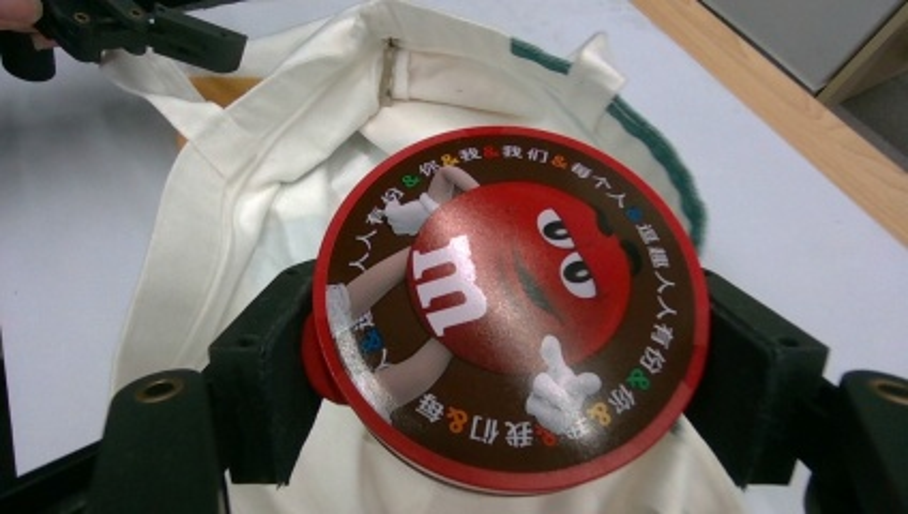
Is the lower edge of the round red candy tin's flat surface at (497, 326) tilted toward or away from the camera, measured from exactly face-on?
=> Toward.
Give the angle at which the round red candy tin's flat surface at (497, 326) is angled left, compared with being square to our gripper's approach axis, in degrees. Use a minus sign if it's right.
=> -1
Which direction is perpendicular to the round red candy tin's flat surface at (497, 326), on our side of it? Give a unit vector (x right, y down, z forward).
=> [0.02, -0.43, -0.90]
